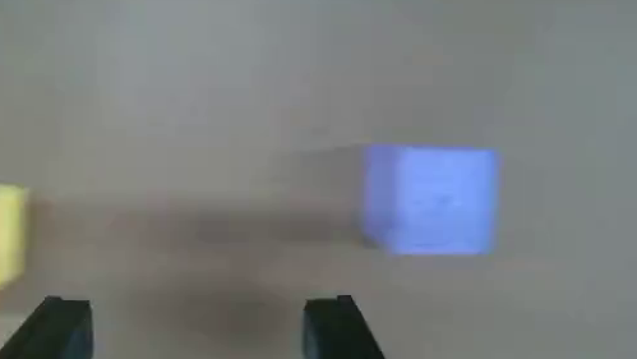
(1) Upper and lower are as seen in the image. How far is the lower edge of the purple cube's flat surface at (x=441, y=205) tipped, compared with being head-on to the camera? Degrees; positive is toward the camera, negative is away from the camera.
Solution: -10
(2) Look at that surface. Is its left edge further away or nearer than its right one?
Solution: nearer
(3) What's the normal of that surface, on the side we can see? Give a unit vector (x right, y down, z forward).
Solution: (0.19, 0.12, -0.97)
